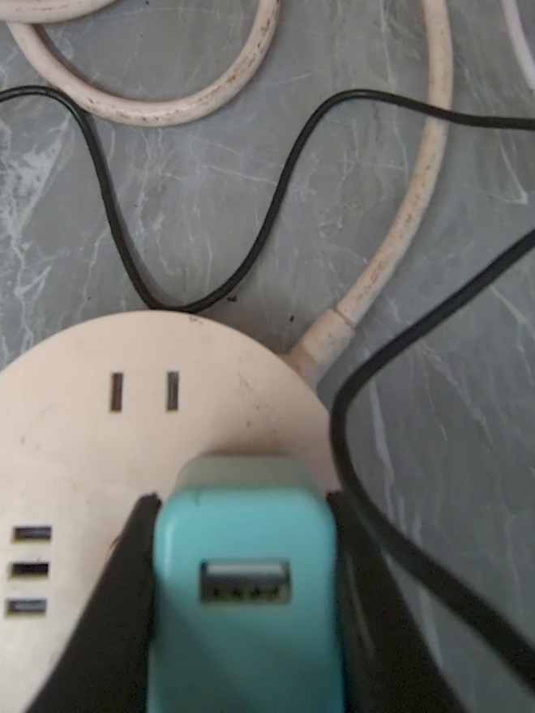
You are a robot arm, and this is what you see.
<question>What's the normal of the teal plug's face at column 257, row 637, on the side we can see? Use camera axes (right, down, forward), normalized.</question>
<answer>(0.03, -0.02, -1.00)</answer>
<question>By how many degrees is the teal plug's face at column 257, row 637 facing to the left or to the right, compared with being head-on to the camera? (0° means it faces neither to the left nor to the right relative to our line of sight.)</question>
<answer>0 degrees</answer>
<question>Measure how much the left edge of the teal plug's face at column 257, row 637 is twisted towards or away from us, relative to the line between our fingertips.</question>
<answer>1 degree away from us</answer>
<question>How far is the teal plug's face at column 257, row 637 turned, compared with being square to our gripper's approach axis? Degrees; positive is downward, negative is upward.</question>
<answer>-42</answer>
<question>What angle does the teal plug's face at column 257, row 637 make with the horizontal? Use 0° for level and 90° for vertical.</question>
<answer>2 degrees</answer>
